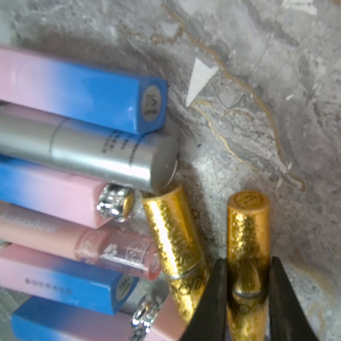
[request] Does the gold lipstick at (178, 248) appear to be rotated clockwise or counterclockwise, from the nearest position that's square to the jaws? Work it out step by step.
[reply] Ends: upper (161, 189); lower (197, 317)
Axis, lower to upper (right, down, forward): x=-0.27, y=-0.94, z=-0.21
Fingers: x=0.31, y=-0.52, z=0.80
Result: Counterclockwise
